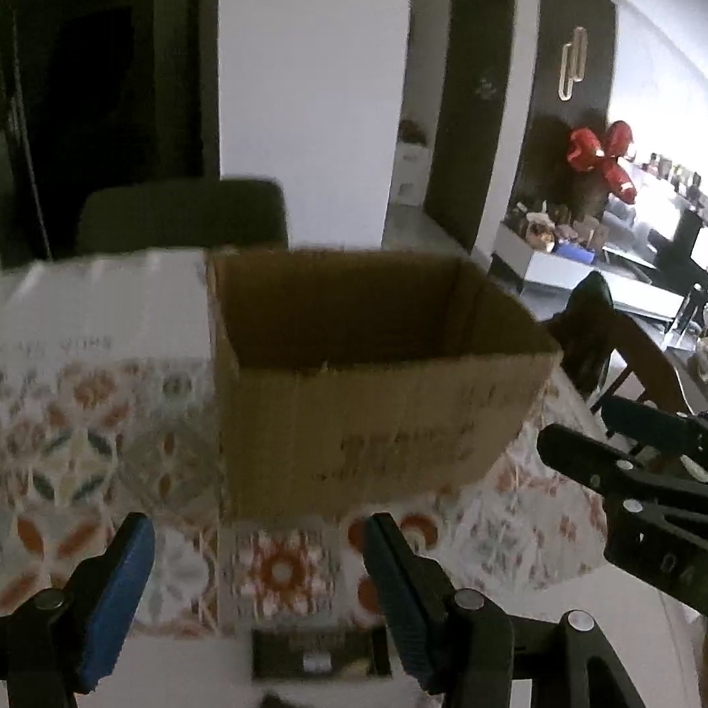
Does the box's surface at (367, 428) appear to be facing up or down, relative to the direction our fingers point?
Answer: down
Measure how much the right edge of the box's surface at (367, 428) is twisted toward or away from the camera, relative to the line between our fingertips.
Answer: 9 deg away
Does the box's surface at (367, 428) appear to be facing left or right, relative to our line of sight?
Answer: right
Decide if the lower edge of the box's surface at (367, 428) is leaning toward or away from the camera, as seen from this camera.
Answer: away
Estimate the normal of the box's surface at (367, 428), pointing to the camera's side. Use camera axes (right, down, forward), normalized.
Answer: x=0.31, y=0.64, z=-0.71
